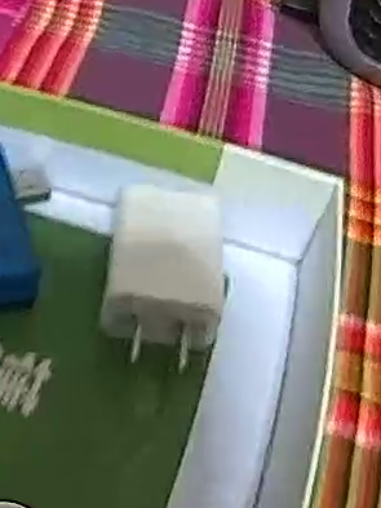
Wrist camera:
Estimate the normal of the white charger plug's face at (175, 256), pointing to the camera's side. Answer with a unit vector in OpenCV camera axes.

(0.22, -0.63, -0.75)

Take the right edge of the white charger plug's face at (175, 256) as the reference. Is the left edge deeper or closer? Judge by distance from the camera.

closer

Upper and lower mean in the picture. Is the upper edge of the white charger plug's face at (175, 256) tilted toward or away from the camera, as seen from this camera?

away

